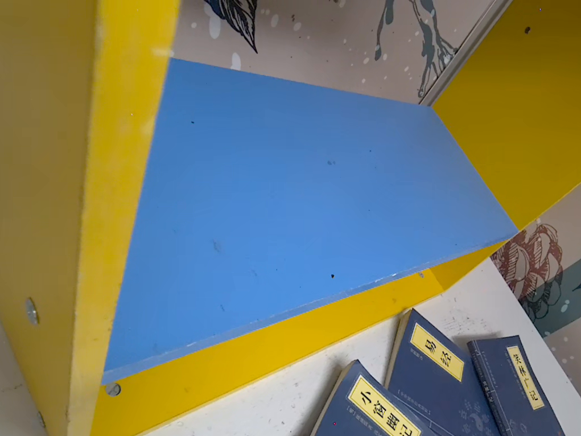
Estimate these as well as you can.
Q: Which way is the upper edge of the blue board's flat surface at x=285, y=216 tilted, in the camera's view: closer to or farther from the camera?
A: Farther.
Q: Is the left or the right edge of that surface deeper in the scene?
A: Right.
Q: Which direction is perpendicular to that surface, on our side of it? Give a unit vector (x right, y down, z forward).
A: x=0.44, y=-0.65, z=-0.62
